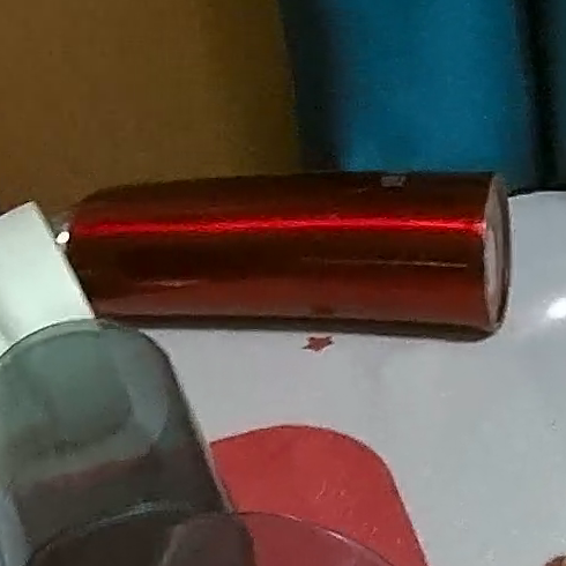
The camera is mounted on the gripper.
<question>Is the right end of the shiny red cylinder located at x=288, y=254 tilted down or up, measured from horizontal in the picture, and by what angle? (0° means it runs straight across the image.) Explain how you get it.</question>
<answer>Ends: right x=510, y=258; left x=66, y=266
Result: 1 degree up</answer>
